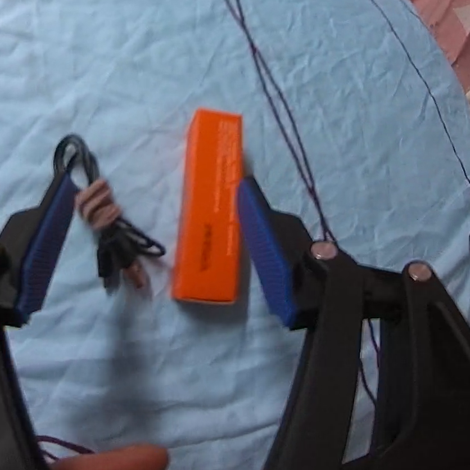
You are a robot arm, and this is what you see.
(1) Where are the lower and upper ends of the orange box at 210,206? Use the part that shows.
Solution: 203,303 and 213,109
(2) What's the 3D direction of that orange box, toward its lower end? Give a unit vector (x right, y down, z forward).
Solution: x=-0.02, y=0.98, z=-0.19
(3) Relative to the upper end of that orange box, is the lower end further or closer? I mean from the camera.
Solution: closer
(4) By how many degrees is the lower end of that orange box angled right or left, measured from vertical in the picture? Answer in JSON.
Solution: {"direction": "left", "degrees": 3}
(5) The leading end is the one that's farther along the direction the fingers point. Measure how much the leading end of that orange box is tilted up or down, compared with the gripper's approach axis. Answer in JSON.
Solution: {"direction": "up", "degrees": 42}
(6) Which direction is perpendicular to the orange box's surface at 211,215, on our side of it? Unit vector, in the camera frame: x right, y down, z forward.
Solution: x=0.32, y=-0.17, z=-0.93
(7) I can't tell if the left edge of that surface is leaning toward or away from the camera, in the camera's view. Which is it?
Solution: toward
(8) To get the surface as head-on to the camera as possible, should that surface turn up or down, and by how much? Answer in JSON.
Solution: {"turn": "down", "degrees": 13}
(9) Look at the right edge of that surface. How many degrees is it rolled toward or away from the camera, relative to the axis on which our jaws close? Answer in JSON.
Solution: {"direction": "away", "degrees": 5}
